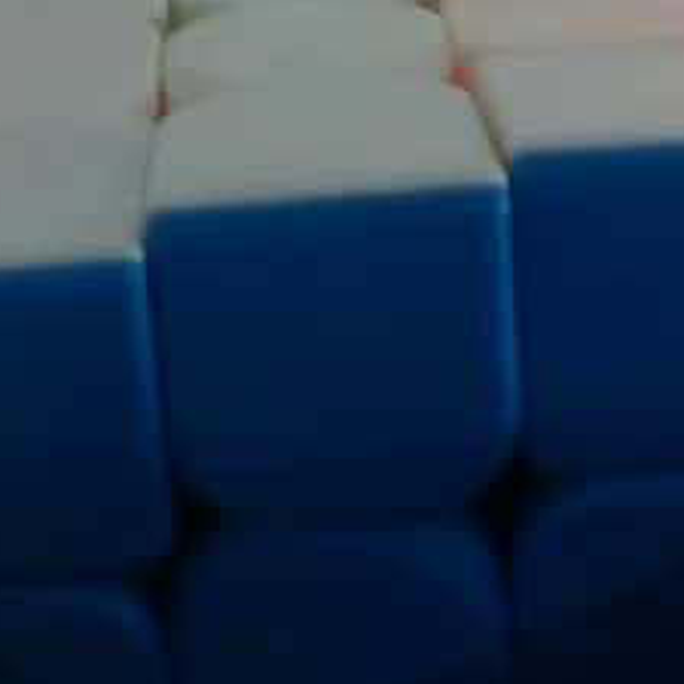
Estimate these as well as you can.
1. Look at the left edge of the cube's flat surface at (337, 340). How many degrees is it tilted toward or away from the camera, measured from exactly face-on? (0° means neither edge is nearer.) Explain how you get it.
Normal (right, down, forward): (0.08, 0.42, -0.90)
Result: 5 degrees toward.
